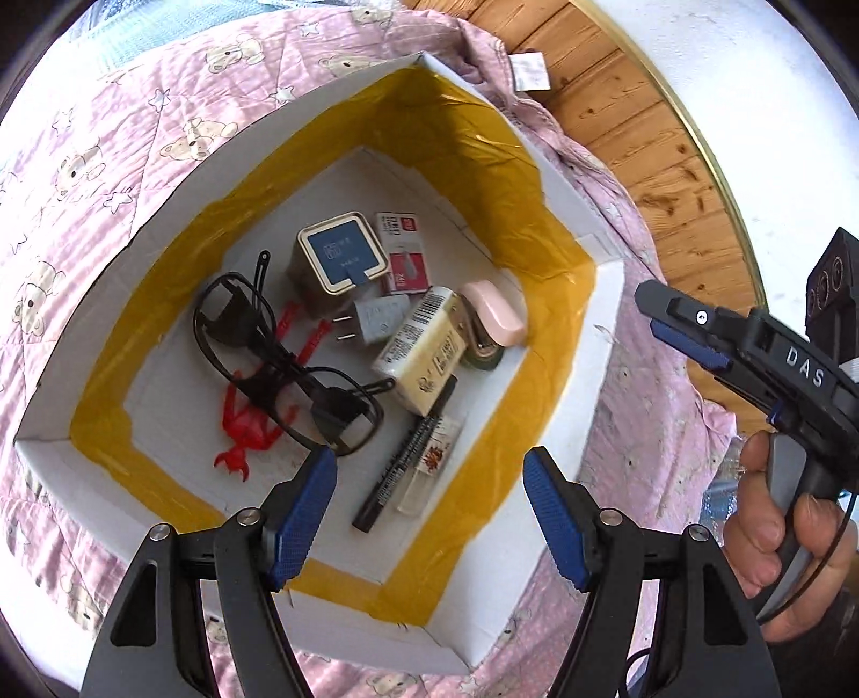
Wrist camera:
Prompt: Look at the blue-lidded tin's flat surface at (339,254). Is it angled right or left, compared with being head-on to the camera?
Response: right

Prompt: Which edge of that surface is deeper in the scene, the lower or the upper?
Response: the upper edge

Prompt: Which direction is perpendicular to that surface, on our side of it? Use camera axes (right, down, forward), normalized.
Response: x=0.48, y=-0.16, z=-0.86

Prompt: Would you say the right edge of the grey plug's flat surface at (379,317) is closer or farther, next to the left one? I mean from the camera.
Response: farther

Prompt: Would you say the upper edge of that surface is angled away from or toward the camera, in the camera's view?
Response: away from the camera

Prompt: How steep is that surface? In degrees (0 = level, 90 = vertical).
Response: 3°

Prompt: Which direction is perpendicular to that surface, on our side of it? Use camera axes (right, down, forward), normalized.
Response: x=0.52, y=-0.17, z=-0.83

